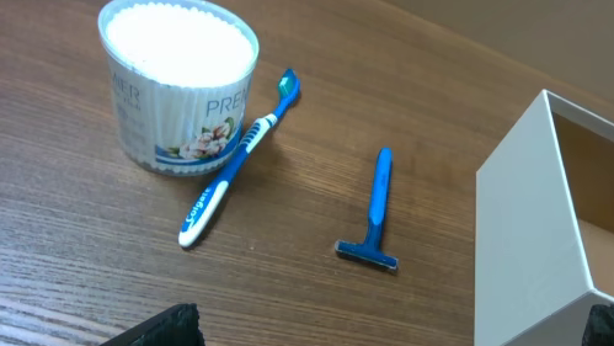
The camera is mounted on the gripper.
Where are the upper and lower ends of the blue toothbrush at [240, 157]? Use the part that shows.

[301, 77] and [175, 243]

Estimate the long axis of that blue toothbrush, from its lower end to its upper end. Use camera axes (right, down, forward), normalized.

x=0.34, y=-0.63, z=0.70

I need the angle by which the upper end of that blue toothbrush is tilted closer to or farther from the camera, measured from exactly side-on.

44 degrees farther from the camera

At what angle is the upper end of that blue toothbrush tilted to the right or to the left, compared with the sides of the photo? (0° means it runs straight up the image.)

37 degrees to the right

